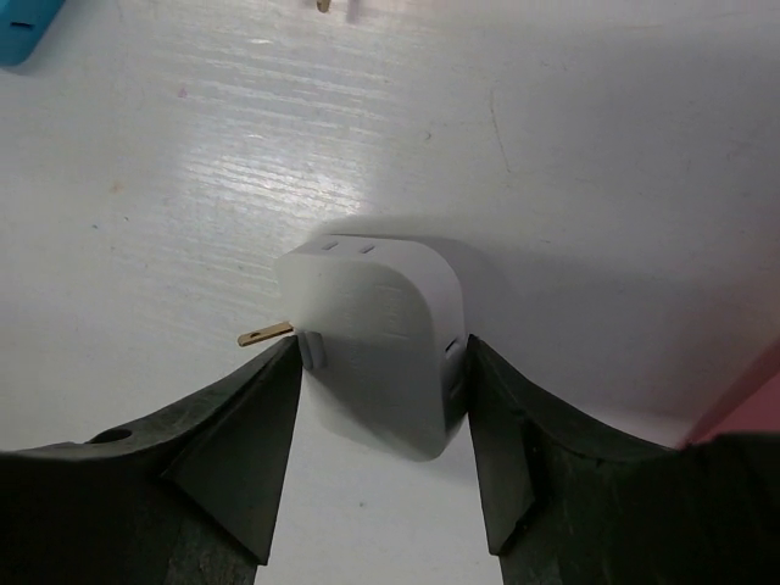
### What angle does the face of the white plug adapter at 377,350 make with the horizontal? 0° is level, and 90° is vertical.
12°

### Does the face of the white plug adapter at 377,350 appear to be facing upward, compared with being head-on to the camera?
no

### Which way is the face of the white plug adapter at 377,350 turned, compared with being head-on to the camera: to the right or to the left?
left

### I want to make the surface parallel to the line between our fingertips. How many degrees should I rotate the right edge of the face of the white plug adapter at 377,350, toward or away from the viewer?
turn it 22° away from the viewer

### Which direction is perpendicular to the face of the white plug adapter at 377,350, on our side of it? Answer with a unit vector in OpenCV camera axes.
x=-0.39, y=0.46, z=-0.80

